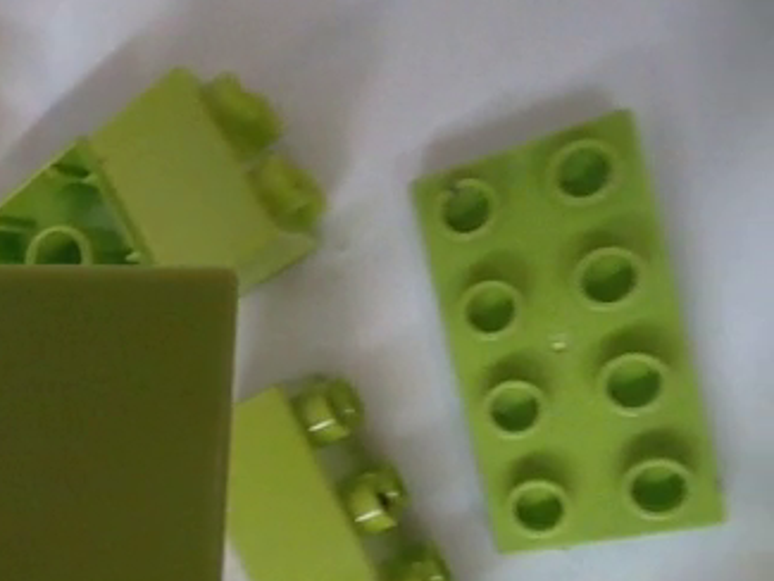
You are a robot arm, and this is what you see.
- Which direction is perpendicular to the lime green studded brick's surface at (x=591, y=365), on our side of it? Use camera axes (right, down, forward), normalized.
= [-0.19, -0.06, -0.98]
